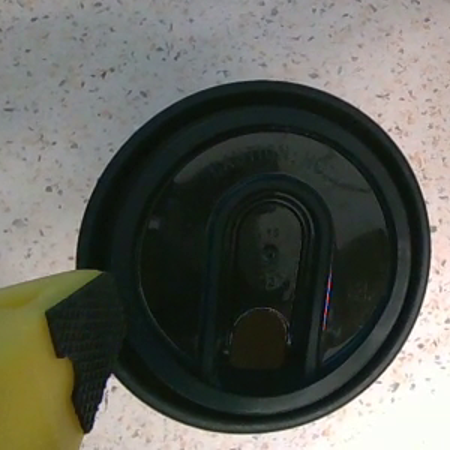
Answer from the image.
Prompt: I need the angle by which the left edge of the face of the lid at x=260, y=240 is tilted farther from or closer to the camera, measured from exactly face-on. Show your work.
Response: Normal (right, down, forward): (-0.05, 0.07, -1.00)
Result: 0°

